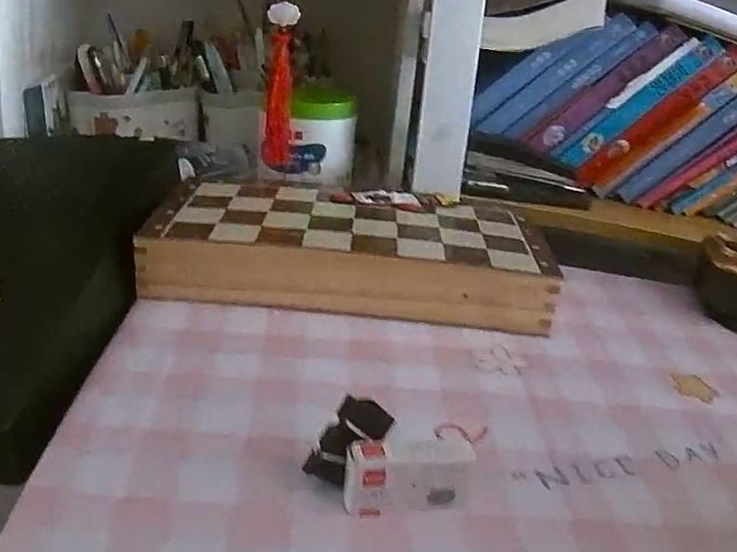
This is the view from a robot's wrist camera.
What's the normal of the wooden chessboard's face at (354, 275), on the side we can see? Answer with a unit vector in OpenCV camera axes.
x=-0.01, y=0.30, z=-0.95
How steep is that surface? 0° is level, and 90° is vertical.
83 deg.
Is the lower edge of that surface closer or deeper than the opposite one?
Deeper.
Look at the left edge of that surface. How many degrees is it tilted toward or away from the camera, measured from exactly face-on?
2 deg away from the camera.
